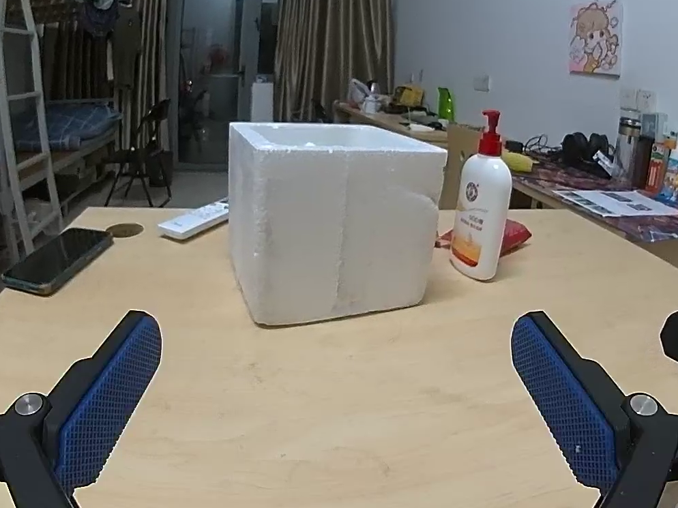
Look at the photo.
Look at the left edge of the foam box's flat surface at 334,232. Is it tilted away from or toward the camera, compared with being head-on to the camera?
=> toward
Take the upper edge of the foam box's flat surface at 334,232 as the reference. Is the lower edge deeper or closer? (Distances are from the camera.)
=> deeper
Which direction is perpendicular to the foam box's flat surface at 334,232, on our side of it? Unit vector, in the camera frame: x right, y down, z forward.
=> x=0.37, y=0.41, z=-0.84
